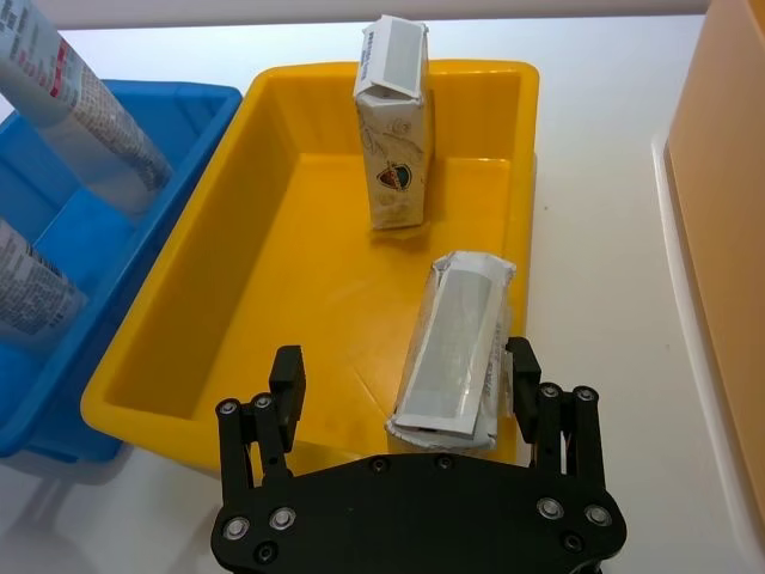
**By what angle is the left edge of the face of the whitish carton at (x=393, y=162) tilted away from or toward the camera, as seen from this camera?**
0 deg.

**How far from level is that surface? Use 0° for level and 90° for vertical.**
88 deg.

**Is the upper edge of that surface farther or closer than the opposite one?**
Closer.

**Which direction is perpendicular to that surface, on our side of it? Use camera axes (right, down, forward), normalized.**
[-0.02, 0.84, -0.54]

